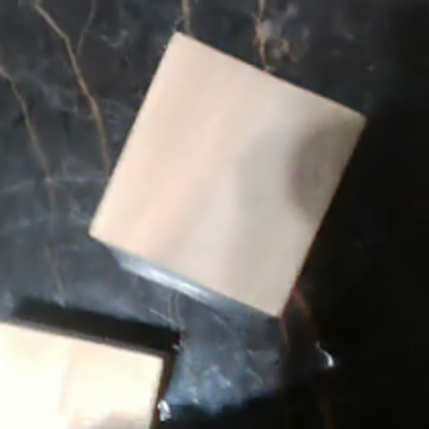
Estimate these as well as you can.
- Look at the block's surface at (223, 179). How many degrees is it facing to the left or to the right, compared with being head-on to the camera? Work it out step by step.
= Normal (right, down, forward): x=0.03, y=-0.13, z=-0.99
Result: Right by 2°.
